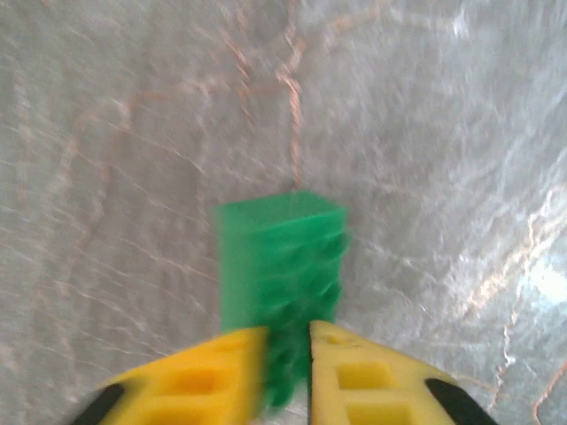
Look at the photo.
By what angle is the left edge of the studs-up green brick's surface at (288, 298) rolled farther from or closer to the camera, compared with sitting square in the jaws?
closer by 40°
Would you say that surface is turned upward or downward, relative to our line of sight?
down
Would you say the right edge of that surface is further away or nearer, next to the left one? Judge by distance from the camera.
further away
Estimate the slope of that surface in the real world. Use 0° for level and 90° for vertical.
55°
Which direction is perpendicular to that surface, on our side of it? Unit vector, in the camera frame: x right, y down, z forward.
[0.63, 0.10, -0.77]
